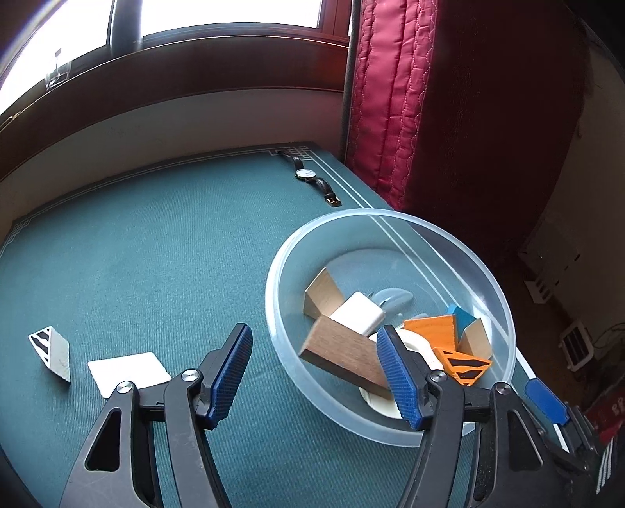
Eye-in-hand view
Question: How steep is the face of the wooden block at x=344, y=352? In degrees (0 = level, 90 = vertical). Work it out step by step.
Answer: Normal (right, down, forward): (0.25, -0.64, -0.73)
Up: (0.12, -0.71, -0.69)
Result: 9°

